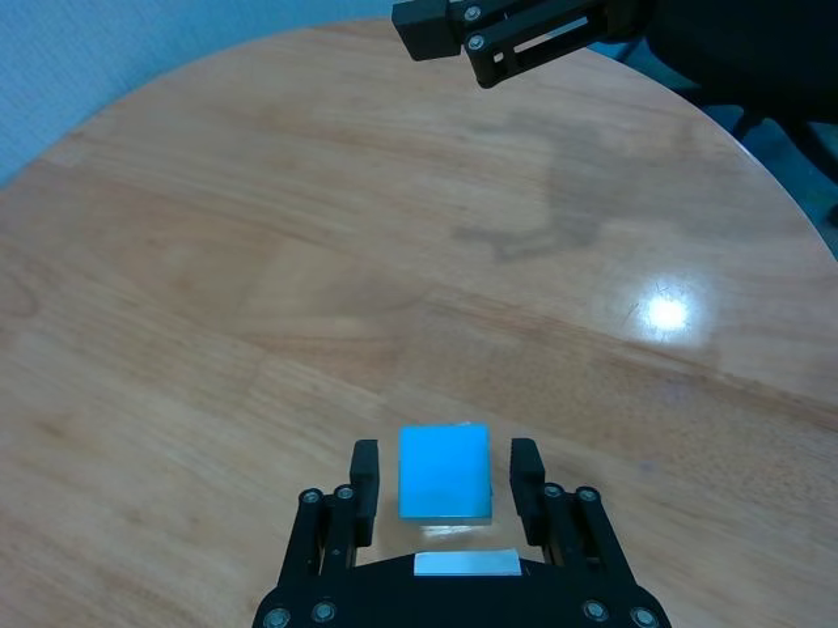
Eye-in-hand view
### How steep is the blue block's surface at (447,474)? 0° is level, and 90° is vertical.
8 degrees

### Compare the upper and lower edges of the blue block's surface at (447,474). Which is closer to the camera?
the lower edge

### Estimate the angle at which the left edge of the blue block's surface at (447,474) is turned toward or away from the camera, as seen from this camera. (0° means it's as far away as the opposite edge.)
2 degrees away from the camera

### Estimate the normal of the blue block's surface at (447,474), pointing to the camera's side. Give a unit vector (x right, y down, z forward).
[-0.08, -0.57, -0.82]

